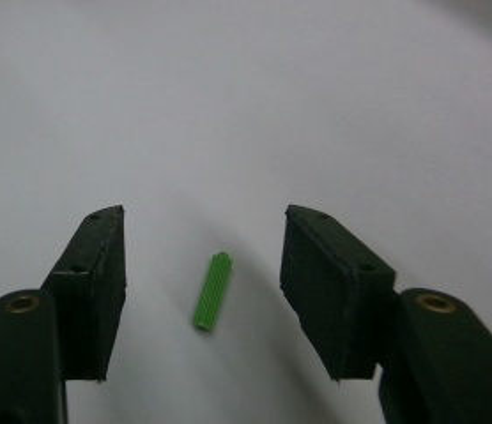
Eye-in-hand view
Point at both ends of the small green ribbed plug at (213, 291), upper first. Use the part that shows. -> (225, 253) and (200, 330)
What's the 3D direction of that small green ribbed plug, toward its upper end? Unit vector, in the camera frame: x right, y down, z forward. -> (0.26, -0.88, 0.39)
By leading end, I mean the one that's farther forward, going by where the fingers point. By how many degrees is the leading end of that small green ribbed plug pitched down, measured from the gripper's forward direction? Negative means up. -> -52
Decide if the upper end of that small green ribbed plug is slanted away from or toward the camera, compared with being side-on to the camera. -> away from the camera
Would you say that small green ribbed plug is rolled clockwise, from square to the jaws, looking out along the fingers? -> yes
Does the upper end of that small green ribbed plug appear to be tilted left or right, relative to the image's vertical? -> right
